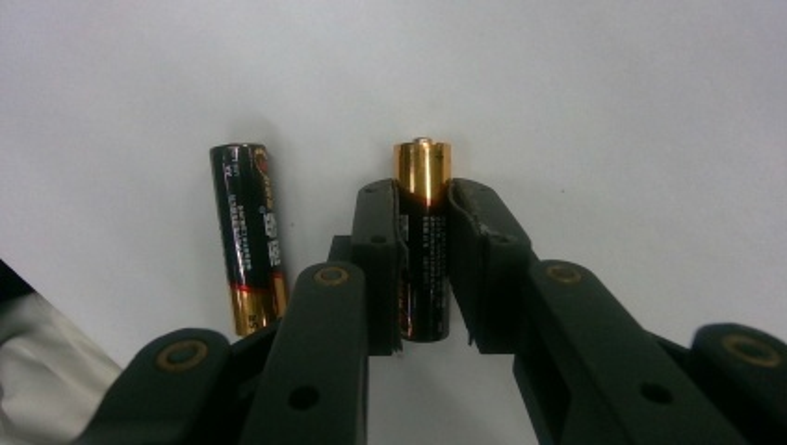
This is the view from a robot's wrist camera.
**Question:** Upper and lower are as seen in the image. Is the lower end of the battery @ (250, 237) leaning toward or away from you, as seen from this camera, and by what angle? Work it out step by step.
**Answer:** Ends: lower (263, 331); upper (237, 143)
Axis, upper to lower (right, down, forward): [0.09, 0.99, 0.12]
Result: away from me by 7°

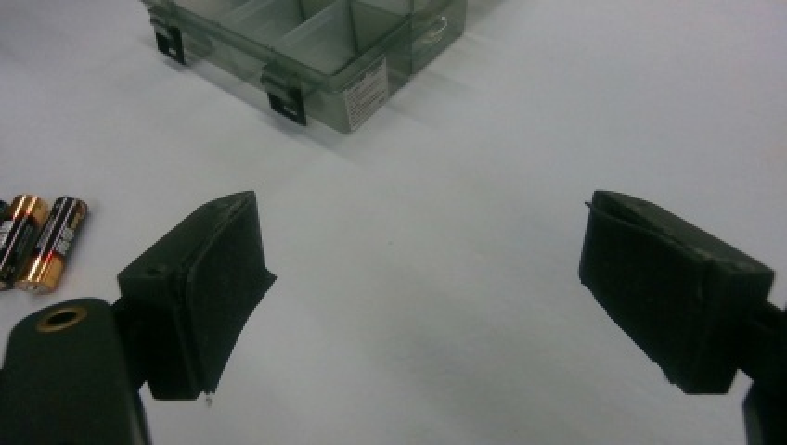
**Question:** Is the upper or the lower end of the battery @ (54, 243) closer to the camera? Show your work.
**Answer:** Ends: lower (33, 292); upper (75, 198)
Axis, upper to lower (right, down, forward): [0.09, 0.83, -0.55]
Result: the lower end

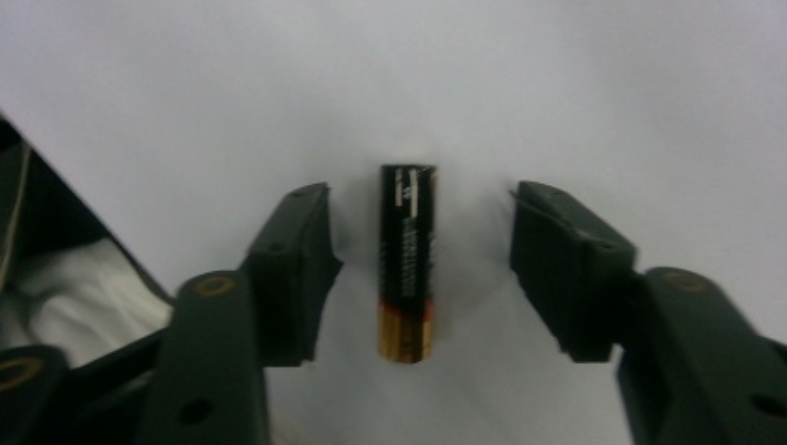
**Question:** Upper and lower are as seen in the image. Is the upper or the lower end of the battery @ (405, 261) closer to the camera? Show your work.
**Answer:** Ends: lower (404, 361); upper (406, 165)
Axis, upper to lower (right, down, forward): [0.00, 0.98, 0.17]
Result: the upper end

